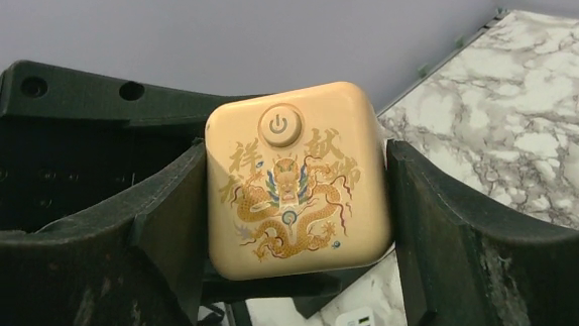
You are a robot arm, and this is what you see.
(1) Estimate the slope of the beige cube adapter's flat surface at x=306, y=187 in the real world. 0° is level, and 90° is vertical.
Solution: 40 deg.
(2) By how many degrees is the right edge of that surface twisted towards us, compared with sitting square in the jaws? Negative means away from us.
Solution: 8
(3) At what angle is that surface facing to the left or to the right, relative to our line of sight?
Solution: 11 deg to the left.
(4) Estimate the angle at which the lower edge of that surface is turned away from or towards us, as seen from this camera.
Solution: 6 deg towards us.
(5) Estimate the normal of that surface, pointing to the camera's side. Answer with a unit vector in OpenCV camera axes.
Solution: [-0.23, -0.16, -0.96]
